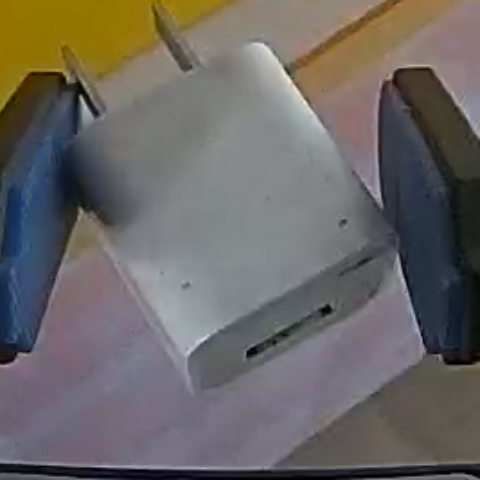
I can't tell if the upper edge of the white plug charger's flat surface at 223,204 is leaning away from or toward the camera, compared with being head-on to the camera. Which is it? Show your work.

Normal (right, down, forward): (-0.09, -0.28, -0.95)
Result: Away

